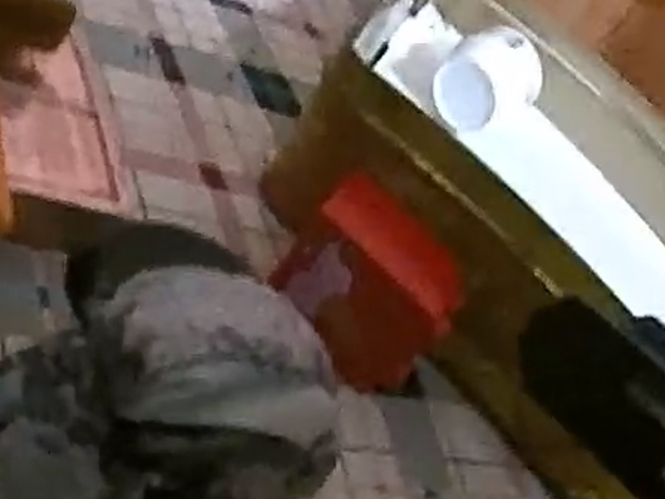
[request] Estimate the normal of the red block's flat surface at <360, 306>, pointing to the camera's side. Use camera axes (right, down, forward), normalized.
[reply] x=-0.30, y=0.40, z=-0.87
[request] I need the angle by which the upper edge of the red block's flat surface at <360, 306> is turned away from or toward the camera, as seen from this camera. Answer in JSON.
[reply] {"direction": "toward", "degrees": 27}
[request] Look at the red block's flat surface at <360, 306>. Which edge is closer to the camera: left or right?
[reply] right
